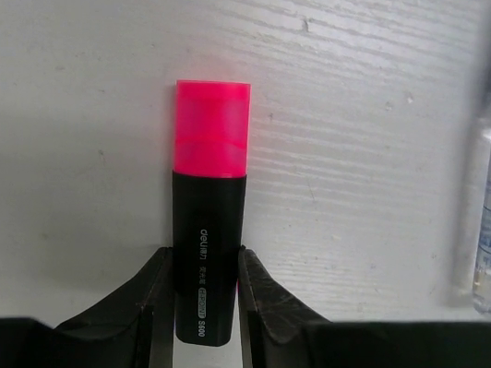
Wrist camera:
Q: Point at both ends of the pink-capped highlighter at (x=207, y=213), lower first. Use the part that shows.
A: (x=206, y=345) and (x=210, y=81)
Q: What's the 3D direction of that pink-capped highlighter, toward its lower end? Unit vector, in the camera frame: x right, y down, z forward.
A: x=-0.04, y=0.98, z=0.21
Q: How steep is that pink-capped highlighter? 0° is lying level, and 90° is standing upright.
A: 0 deg
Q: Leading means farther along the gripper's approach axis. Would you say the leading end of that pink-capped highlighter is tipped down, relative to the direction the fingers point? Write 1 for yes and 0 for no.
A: 0
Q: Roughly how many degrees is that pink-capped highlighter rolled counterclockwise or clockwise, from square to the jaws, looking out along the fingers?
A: 3 deg clockwise
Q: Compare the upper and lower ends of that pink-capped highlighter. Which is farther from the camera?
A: The lower end
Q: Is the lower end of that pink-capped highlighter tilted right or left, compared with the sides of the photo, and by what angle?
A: 1 deg left
